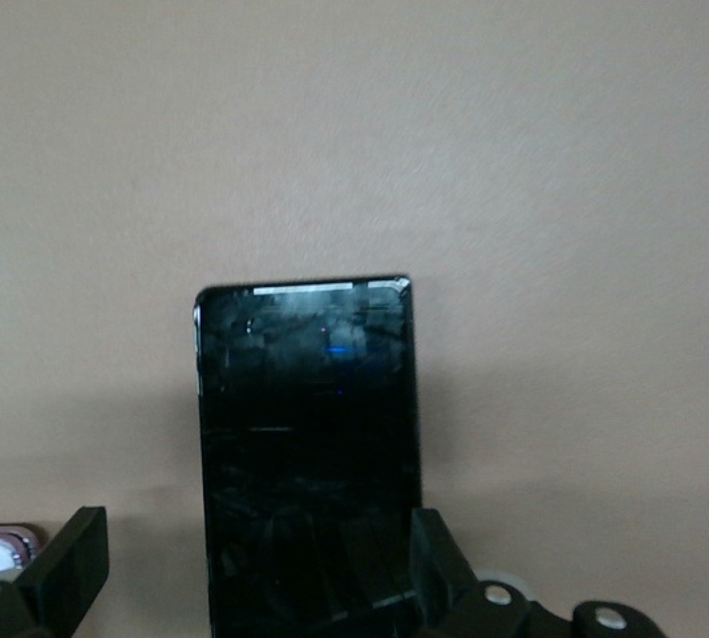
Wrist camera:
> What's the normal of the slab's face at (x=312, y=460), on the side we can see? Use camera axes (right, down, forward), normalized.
[0.05, 0.00, -1.00]
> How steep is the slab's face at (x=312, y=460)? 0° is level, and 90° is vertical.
1°
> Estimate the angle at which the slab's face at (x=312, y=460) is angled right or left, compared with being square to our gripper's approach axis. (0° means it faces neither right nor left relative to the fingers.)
4° left
